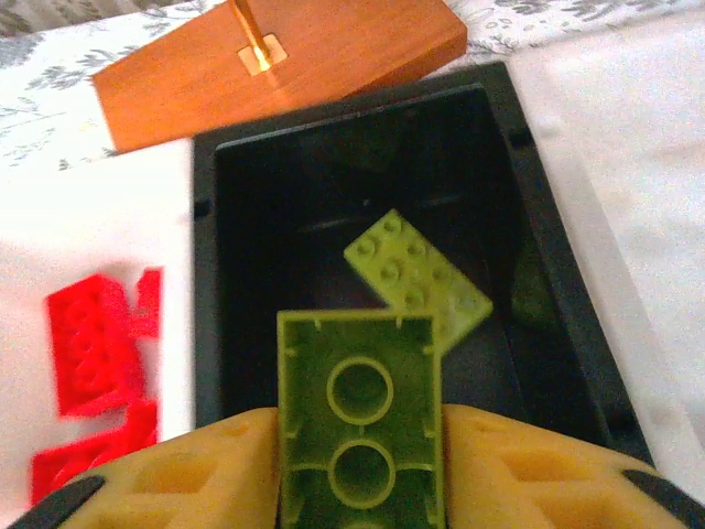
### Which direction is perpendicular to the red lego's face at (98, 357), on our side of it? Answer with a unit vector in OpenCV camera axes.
[-0.12, -0.31, -0.94]

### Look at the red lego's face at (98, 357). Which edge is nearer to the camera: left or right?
The right edge

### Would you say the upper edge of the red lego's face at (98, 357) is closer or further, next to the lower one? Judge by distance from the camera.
Further

